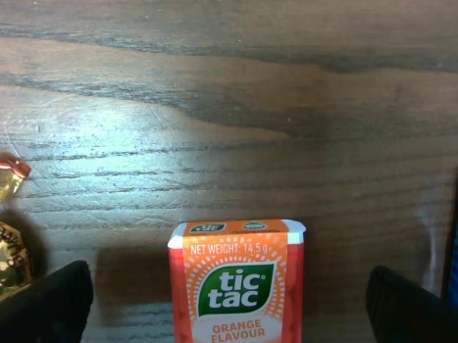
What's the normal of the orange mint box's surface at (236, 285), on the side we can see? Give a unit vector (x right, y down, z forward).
x=0.06, y=0.09, z=-0.99
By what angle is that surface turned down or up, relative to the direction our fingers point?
up by 22°
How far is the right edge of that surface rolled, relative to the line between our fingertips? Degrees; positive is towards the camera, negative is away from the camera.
-6
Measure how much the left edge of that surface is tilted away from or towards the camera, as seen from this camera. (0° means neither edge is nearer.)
towards the camera by 5°
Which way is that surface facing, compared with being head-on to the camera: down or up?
down
